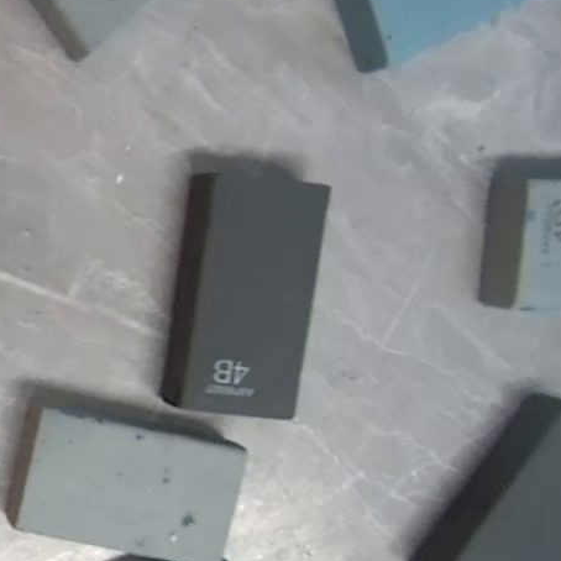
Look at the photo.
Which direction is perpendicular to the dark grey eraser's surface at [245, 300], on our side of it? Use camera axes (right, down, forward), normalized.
x=0.49, y=0.06, z=-0.87
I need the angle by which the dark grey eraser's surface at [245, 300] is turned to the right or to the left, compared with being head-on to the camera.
27 degrees right
